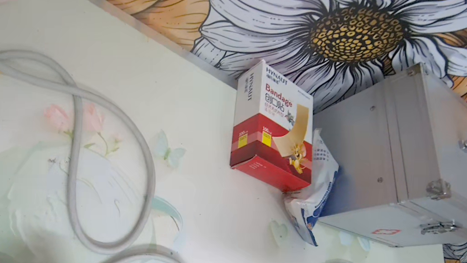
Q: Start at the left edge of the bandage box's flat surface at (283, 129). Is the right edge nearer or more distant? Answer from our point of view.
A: more distant
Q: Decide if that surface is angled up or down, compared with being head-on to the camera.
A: up
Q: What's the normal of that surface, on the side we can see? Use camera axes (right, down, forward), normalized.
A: (0.67, -0.35, -0.66)
